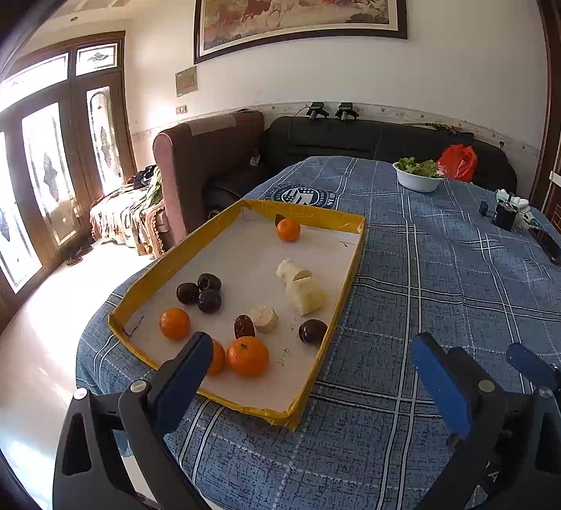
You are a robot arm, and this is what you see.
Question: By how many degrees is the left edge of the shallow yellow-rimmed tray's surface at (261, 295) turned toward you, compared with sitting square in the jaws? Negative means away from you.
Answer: 2

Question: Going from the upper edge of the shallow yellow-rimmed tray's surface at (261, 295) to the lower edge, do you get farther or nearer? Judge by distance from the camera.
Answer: Nearer.

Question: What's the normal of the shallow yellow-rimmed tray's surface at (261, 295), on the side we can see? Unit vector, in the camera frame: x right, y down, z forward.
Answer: (-0.04, -0.81, -0.59)

